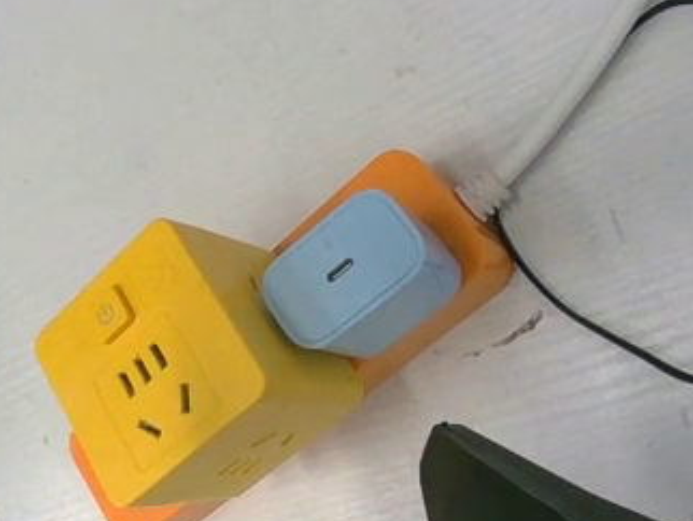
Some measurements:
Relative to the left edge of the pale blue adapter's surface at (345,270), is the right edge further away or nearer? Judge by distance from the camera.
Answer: Nearer
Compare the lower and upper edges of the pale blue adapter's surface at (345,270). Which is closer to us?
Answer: Lower
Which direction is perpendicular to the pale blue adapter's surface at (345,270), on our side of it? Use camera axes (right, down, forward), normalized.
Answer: [-0.32, -0.15, -0.94]
